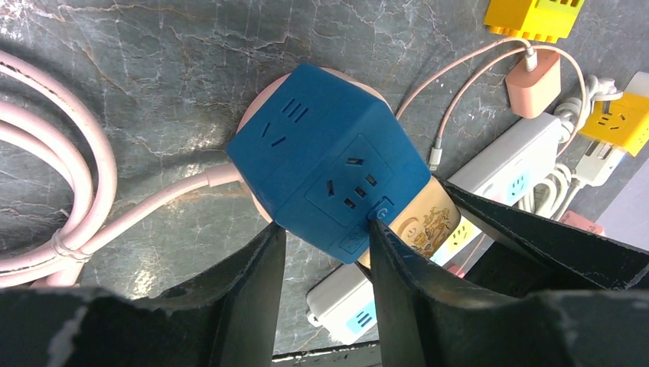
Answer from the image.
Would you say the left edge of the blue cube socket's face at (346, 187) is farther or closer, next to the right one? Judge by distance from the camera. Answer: closer
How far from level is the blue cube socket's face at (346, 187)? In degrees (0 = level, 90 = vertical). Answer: 8°
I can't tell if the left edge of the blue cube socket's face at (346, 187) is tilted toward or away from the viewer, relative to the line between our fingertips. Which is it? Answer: toward
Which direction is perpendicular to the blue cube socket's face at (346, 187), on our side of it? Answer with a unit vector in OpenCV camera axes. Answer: [0.40, 0.44, -0.81]
